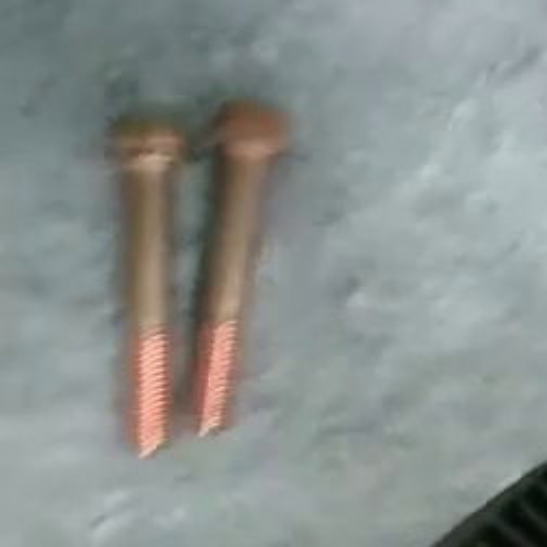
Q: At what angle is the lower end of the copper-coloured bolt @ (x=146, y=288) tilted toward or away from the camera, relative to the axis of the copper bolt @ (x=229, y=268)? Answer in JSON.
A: {"direction": "toward", "degrees": 3}
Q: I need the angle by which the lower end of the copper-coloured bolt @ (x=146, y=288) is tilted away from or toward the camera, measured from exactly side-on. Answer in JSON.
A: {"direction": "away", "degrees": 2}
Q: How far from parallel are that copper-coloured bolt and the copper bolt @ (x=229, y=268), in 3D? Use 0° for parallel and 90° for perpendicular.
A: 8°
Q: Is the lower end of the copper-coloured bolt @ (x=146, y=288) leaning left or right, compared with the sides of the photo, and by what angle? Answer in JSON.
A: {"direction": "right", "degrees": 1}
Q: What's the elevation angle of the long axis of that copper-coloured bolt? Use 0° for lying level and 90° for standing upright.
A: 4°
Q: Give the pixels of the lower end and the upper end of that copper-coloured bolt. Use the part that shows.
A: (x=148, y=456) and (x=144, y=120)
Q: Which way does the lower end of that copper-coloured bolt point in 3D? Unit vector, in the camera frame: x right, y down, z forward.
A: x=0.00, y=1.00, z=0.03
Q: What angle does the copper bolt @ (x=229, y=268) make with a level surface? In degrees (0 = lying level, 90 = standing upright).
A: 5°
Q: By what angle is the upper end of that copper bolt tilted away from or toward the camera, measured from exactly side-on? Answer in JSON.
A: {"direction": "toward", "degrees": 4}
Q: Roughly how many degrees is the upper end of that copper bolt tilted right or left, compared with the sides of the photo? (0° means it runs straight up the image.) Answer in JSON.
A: {"direction": "right", "degrees": 8}
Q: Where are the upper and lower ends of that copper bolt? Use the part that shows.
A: (x=252, y=102) and (x=206, y=435)
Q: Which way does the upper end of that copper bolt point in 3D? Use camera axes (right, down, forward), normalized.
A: x=0.13, y=-0.99, z=-0.07
